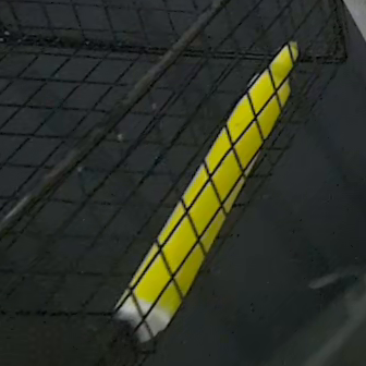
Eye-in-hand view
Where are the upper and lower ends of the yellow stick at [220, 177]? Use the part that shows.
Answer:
[294, 43] and [131, 338]
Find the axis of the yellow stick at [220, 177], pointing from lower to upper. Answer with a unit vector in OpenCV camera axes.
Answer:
[0.33, -0.72, 0.61]
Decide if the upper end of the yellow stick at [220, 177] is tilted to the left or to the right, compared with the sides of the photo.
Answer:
right
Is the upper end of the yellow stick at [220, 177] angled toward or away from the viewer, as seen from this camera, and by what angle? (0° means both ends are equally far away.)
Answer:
away by 39 degrees
